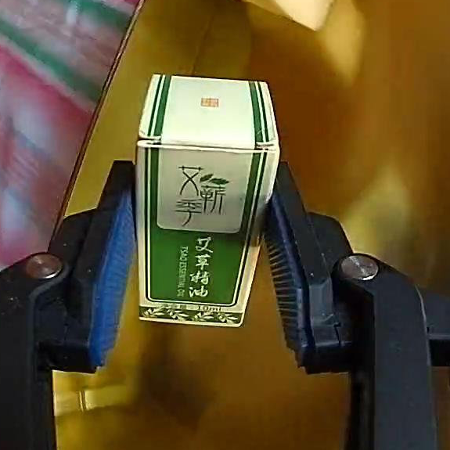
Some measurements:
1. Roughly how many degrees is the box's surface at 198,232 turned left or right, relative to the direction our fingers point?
left by 6 degrees
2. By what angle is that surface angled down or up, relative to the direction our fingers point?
down by 8 degrees
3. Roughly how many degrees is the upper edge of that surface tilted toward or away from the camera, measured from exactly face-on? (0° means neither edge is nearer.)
toward by 45 degrees
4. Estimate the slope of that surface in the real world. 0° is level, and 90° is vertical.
53 degrees
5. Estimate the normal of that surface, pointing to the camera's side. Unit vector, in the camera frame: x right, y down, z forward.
[-0.05, 0.69, -0.72]
